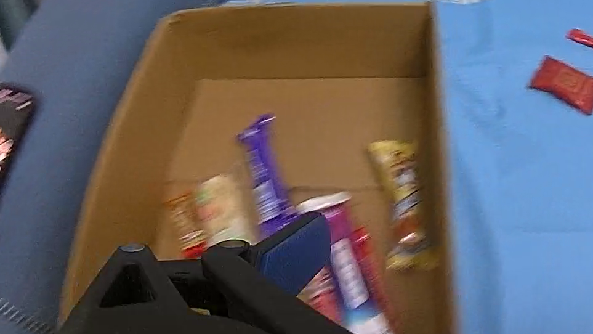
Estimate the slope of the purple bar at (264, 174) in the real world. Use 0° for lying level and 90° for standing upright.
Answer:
11°
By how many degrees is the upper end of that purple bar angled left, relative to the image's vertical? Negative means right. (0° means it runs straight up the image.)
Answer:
15
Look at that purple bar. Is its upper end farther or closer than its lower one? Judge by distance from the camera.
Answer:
farther
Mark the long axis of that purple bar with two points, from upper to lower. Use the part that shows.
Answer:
(251, 116) and (280, 230)
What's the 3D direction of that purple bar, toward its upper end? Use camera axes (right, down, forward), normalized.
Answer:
[-0.26, -0.89, 0.38]
